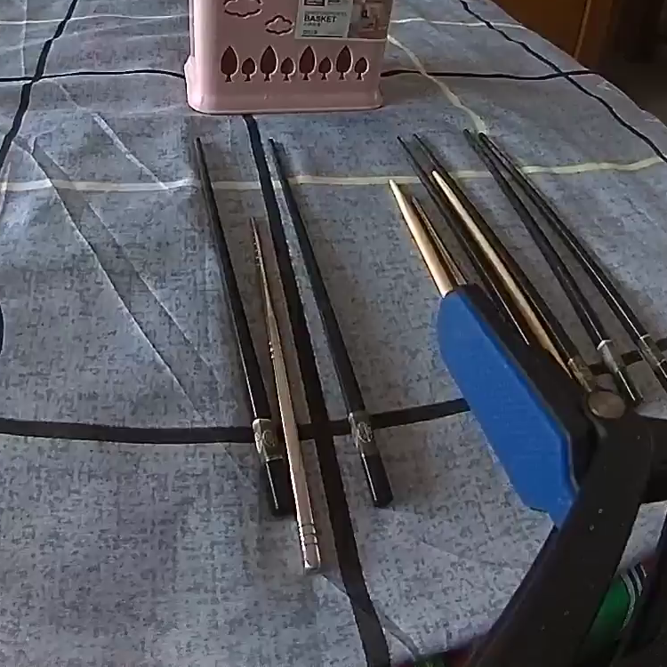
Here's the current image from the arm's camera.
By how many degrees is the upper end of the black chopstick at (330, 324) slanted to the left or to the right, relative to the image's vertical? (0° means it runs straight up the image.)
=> to the left by 17 deg
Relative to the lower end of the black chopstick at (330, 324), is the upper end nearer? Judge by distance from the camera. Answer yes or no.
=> no
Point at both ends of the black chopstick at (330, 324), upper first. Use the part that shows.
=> (271, 140) and (384, 506)
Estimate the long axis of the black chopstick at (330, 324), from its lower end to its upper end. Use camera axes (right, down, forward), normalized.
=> (-0.25, -0.78, 0.58)
